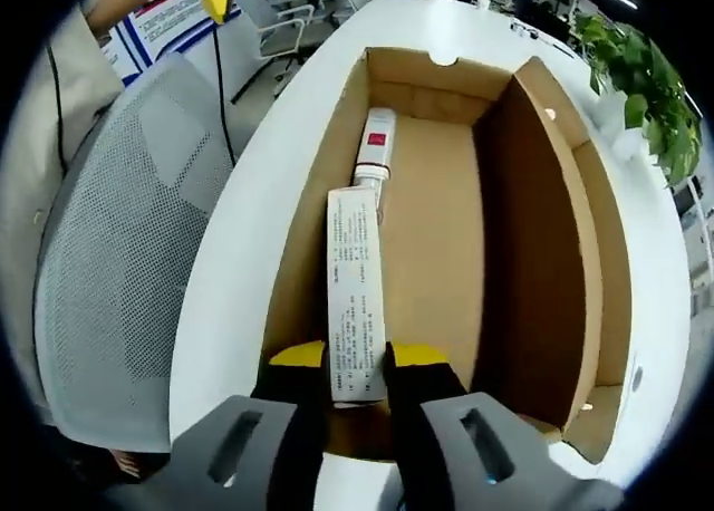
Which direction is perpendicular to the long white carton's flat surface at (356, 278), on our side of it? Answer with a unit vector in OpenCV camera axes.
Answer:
[-0.04, -0.28, -0.96]
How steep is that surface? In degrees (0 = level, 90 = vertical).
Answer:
3°
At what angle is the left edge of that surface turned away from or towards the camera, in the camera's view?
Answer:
2° away from the camera
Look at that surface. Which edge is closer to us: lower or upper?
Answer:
The lower edge
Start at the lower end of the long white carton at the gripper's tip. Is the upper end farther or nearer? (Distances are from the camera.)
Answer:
Farther
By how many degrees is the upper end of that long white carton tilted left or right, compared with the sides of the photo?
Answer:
1° left
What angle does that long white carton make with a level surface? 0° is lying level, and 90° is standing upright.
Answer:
2°
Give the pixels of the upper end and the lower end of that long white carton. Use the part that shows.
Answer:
(353, 187) and (356, 402)
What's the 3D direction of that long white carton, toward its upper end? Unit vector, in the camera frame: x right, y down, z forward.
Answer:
[-0.02, -0.96, 0.29]
